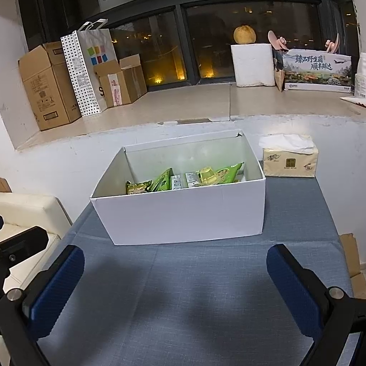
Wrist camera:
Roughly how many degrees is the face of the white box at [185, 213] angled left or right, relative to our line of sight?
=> 3 deg left
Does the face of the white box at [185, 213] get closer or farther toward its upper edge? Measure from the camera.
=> closer
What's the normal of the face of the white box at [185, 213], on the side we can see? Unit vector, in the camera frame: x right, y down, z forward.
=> [-0.04, 0.58, -0.81]
